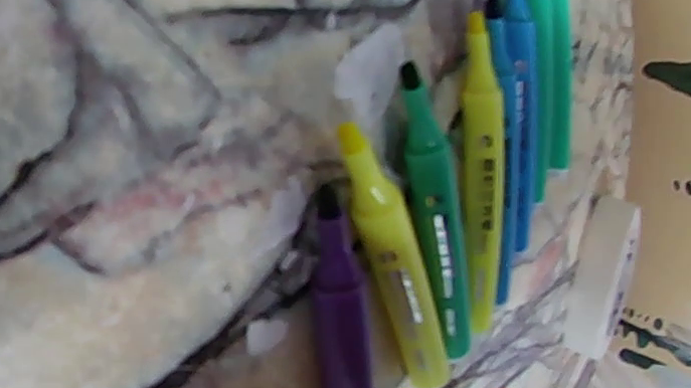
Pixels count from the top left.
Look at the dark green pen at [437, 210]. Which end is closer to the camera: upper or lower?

the upper end

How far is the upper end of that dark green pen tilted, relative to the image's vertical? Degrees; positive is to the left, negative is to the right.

10

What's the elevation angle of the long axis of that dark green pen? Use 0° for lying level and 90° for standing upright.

3°

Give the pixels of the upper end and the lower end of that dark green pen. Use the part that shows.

[403, 63] and [456, 358]

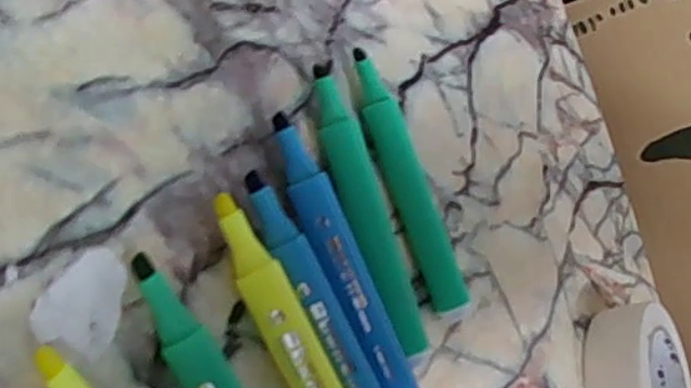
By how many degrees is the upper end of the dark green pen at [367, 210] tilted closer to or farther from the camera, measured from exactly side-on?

5° farther from the camera

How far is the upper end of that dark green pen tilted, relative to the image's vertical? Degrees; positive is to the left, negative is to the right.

20

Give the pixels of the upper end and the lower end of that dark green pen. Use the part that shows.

[315, 65] and [419, 356]

